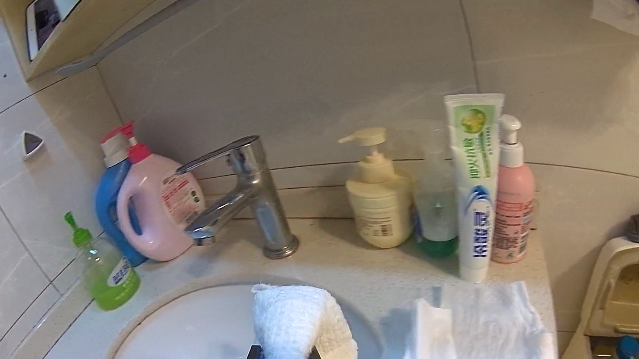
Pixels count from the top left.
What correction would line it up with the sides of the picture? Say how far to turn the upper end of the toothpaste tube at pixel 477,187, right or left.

0°

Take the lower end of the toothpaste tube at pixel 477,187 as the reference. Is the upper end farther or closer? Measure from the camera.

closer

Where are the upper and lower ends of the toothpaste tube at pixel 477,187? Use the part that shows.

471,92 and 471,282

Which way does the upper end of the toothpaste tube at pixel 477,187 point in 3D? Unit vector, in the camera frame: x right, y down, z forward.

x=-0.20, y=-0.93, z=-0.31

